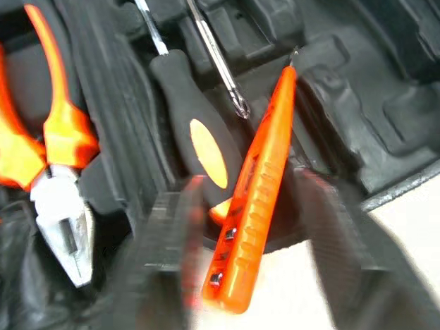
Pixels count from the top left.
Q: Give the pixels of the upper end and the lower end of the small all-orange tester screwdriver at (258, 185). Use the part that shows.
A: (293, 63) and (221, 308)
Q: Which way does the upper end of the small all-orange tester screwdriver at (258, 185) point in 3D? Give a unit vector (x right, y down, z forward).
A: [0.31, -0.90, 0.31]
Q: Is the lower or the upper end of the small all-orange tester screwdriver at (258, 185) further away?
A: Upper
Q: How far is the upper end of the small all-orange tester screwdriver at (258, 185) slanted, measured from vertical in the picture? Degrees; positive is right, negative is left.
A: 16
